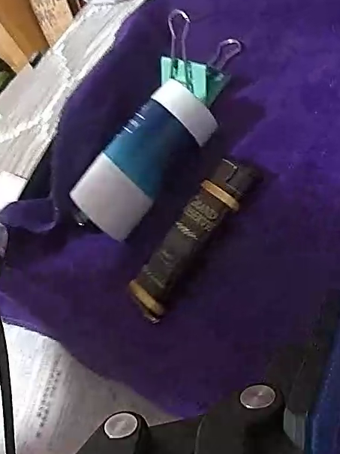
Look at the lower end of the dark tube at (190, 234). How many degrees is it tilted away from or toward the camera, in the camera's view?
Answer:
1 deg toward the camera.
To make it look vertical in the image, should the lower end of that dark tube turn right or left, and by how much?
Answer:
Turn it 37 deg right.
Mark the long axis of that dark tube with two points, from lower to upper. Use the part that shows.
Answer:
(136, 310) and (247, 161)
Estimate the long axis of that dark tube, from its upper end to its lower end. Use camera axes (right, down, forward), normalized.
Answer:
[-0.62, 0.78, -0.01]
